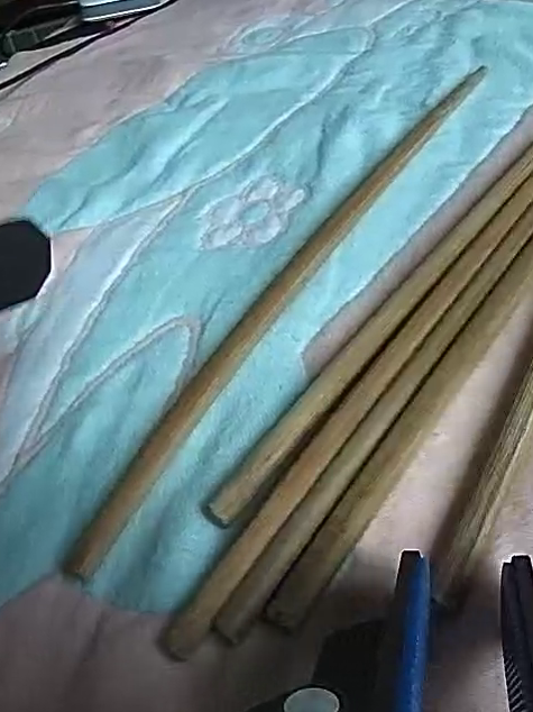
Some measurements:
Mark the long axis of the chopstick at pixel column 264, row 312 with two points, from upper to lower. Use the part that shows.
column 483, row 68 and column 72, row 575

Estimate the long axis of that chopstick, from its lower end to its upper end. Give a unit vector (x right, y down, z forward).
[0.55, -0.71, 0.44]

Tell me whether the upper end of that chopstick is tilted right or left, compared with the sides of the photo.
right

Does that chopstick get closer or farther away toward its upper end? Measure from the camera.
farther away

